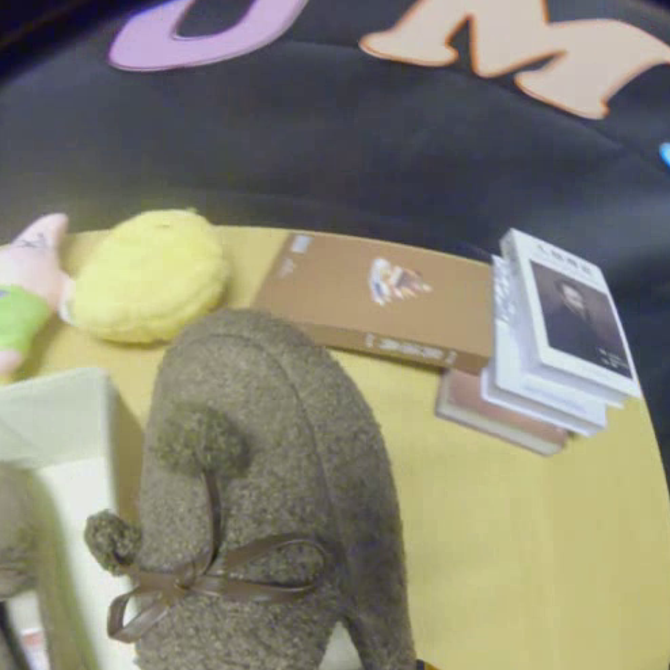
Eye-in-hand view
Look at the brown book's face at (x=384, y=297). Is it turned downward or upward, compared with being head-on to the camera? up
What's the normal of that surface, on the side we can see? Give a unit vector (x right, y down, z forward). x=0.07, y=-0.63, z=-0.78
